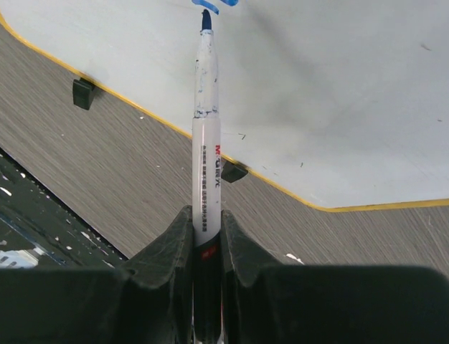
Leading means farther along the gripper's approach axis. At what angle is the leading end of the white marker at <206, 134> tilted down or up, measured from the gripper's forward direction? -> 46° up
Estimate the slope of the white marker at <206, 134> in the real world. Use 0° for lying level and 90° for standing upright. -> 20°
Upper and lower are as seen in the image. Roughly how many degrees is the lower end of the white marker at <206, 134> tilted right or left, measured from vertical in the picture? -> 0°
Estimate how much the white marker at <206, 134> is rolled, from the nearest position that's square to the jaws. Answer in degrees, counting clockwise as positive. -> 1
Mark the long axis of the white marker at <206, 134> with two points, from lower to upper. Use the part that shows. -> <205, 246> and <207, 12>
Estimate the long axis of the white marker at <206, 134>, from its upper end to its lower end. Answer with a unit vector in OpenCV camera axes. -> x=-0.01, y=1.00, z=0.09
